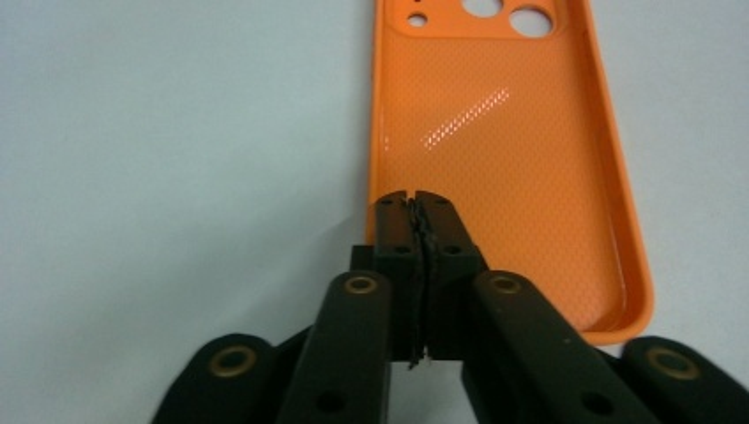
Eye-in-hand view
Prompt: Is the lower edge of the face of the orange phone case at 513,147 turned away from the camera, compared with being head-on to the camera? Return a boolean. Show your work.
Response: Normal (right, down, forward): [-0.01, -0.38, -0.93]
Result: False

